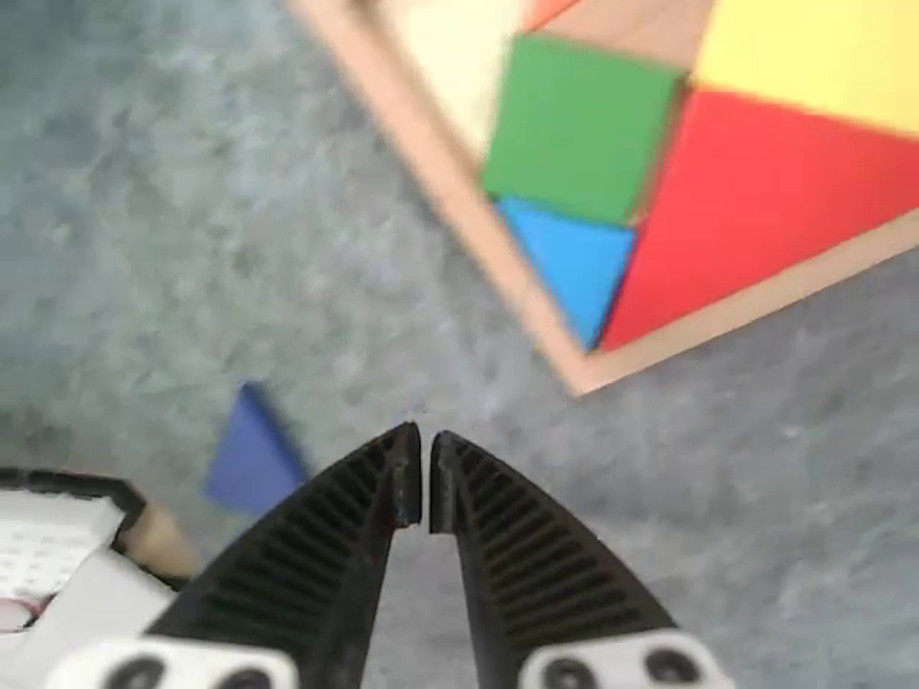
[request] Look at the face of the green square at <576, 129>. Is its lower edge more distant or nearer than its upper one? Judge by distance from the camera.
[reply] more distant
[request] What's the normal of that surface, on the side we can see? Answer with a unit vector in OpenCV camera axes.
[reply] (-0.12, 0.51, -0.85)
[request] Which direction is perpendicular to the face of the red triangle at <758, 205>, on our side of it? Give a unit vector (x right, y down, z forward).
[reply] (-0.09, 0.53, -0.84)
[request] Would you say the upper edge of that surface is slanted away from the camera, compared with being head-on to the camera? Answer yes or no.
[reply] no
